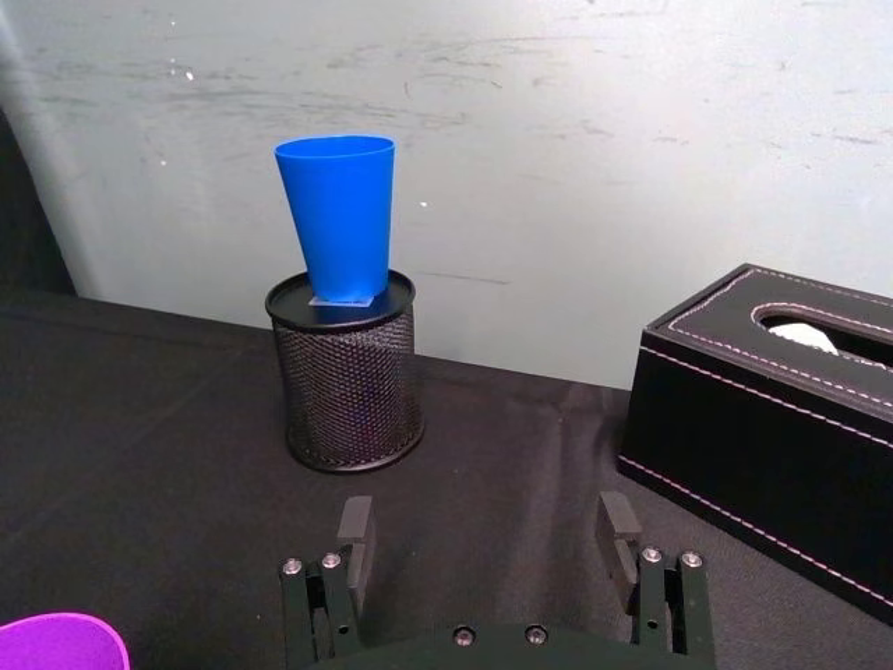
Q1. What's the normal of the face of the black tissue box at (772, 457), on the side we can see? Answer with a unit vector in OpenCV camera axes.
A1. x=-0.73, y=0.35, z=-0.59

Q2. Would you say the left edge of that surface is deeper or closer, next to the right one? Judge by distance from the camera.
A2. Deeper.

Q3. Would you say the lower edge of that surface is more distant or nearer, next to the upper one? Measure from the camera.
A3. More distant.

